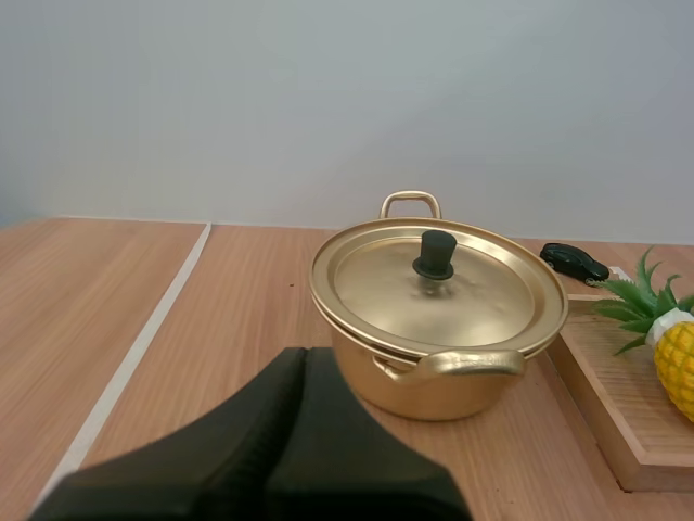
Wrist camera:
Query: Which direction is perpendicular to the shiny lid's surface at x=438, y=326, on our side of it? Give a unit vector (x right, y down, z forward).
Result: [0.04, -0.87, -0.48]
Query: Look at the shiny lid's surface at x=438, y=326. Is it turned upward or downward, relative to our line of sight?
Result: up
